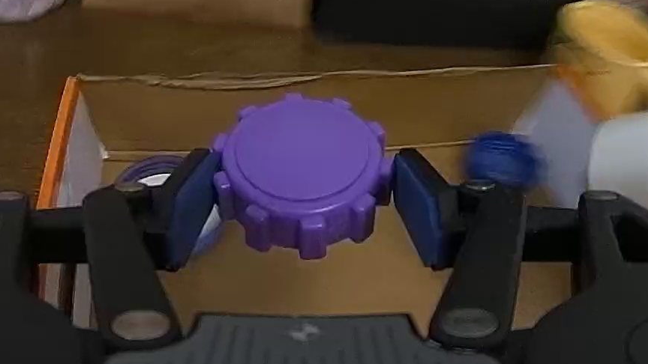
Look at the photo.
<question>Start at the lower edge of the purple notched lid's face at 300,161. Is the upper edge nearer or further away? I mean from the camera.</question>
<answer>Further away</answer>
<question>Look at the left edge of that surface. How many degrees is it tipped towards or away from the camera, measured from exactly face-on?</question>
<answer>Towards by 1 degree</answer>
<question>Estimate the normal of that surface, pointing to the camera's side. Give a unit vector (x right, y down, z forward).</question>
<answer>(0.04, -0.61, -0.80)</answer>
